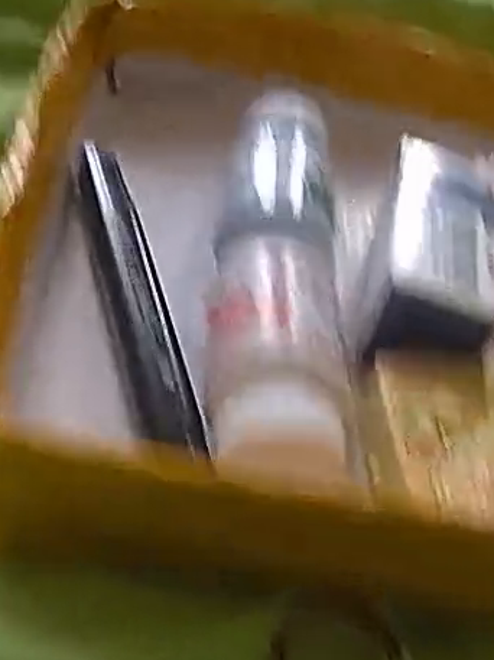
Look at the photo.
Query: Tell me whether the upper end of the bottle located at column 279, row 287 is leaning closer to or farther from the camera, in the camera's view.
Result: farther from the camera
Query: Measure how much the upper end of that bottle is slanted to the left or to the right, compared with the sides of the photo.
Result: 0 degrees
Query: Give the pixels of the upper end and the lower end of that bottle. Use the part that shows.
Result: column 277, row 93 and column 275, row 482
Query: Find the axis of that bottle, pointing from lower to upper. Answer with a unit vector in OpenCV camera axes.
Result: x=0.04, y=-0.69, z=0.73
